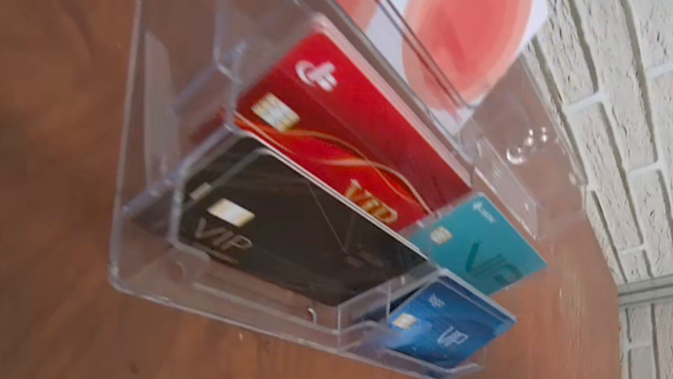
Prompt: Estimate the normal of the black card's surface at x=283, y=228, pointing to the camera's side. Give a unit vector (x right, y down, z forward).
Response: [0.09, 0.80, -0.59]

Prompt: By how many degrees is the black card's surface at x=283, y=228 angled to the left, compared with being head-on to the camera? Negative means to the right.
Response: -6

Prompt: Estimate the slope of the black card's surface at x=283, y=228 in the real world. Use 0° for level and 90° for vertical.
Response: 79 deg.

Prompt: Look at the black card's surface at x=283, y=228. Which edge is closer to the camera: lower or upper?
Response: Upper.

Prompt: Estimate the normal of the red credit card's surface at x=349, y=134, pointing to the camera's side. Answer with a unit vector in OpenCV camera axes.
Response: [0.11, 0.79, -0.61]

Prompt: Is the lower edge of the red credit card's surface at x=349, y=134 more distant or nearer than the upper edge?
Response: More distant.

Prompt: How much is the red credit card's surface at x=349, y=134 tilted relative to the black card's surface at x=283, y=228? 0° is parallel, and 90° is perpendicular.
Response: 2 deg.

